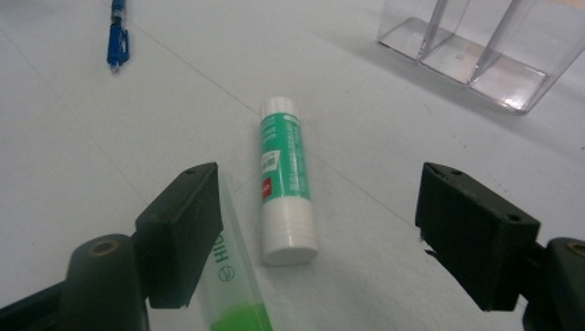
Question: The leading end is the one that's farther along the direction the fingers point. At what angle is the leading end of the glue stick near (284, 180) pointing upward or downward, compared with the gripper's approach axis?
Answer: 38° up

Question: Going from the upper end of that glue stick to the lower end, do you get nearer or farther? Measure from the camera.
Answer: nearer

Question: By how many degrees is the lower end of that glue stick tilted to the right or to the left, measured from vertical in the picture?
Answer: 4° right

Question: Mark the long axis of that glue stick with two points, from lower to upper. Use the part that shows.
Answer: (290, 265) and (279, 97)

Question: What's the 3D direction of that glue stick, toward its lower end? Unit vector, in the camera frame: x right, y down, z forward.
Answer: [0.07, 0.82, -0.56]

